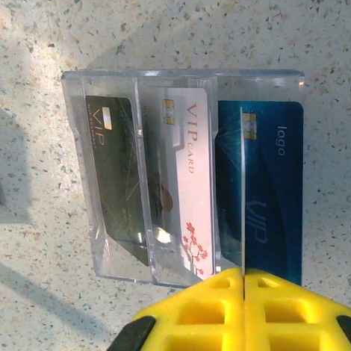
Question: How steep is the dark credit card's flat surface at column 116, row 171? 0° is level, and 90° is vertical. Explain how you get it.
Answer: Normal (right, down, forward): x=-0.65, y=0.27, z=-0.71
Up: x=-0.21, y=0.30, z=-0.93
Result: 29 degrees.

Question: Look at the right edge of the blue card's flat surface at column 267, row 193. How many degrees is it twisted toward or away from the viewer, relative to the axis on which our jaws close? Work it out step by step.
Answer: Normal (right, down, forward): x=-0.42, y=0.29, z=-0.86
Line between the fingertips: x=0.97, y=-0.01, z=-0.23
Result: 13 degrees toward.

